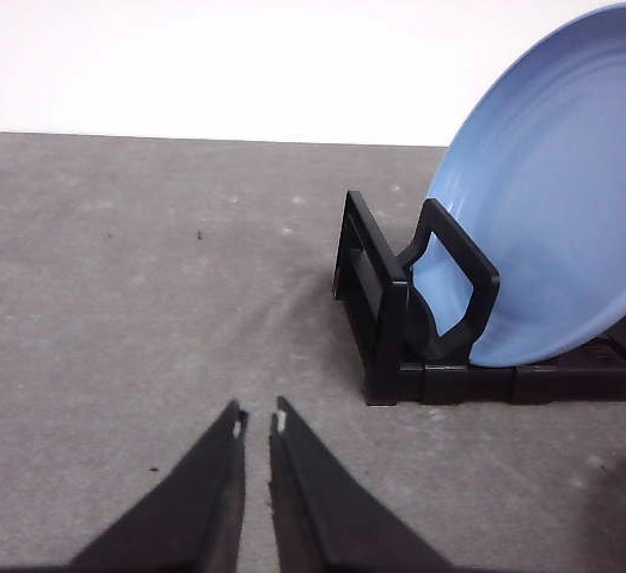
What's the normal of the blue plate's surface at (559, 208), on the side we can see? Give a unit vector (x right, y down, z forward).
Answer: (-0.90, -0.28, -0.34)
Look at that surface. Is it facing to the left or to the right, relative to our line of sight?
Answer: Left.
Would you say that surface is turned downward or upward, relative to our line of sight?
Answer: Up.
